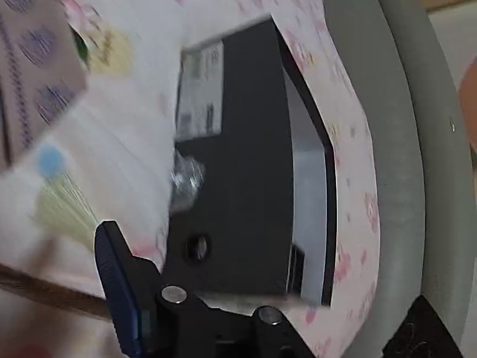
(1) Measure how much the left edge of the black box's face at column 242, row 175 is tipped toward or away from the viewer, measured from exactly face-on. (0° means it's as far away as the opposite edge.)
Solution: 22 degrees away
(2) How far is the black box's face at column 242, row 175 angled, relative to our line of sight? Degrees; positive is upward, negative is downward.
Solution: 22
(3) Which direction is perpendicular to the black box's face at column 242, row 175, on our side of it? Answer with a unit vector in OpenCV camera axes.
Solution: [-0.35, -0.34, -0.87]
